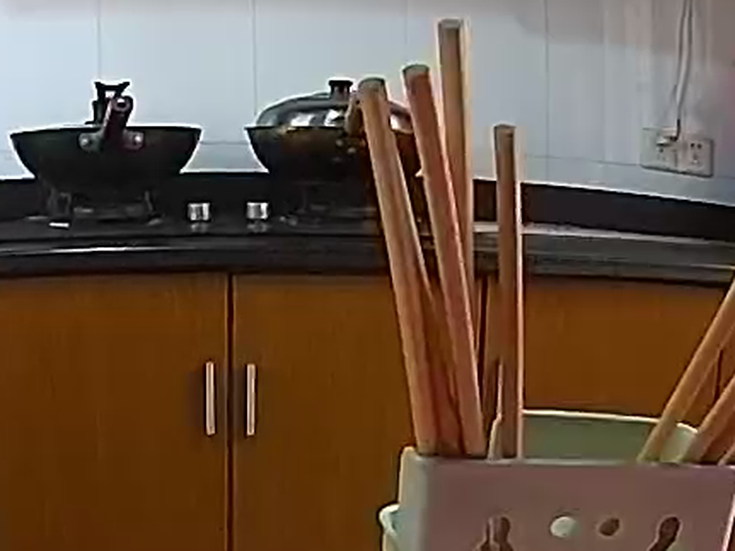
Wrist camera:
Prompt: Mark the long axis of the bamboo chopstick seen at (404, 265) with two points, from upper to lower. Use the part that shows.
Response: (370, 78) and (431, 455)

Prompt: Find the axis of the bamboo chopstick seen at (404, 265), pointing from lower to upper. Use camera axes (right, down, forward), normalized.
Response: [-0.14, -0.81, -0.57]

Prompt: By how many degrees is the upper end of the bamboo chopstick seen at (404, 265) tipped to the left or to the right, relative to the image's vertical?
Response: 9° left

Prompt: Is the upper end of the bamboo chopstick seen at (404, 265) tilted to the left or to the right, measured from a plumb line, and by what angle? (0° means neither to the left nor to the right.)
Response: 11° left

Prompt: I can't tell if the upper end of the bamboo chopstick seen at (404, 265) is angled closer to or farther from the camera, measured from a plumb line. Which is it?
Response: closer

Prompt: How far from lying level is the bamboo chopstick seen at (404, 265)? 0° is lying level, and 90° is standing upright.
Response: 58°

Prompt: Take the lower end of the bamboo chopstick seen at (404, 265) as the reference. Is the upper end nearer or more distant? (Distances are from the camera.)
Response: nearer

